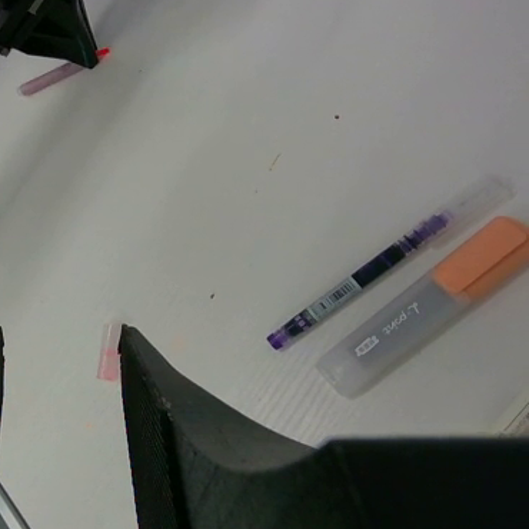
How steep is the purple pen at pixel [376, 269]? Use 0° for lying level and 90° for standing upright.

3°.

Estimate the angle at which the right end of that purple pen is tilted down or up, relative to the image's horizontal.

35° up.

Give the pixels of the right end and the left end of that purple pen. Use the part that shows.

[501, 181] and [270, 344]

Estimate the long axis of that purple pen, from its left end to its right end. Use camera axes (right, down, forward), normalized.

[0.79, -0.62, 0.00]

